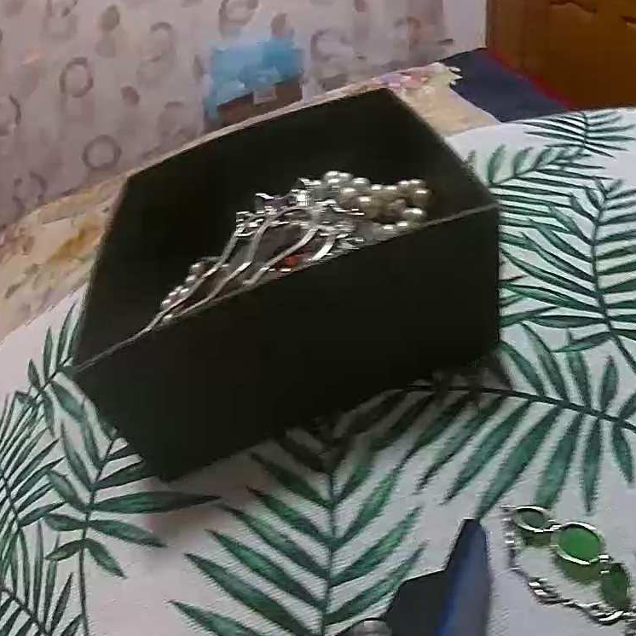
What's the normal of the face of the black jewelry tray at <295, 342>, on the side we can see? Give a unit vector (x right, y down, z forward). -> x=0.20, y=0.61, z=-0.76
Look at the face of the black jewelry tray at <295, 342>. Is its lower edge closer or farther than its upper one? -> farther
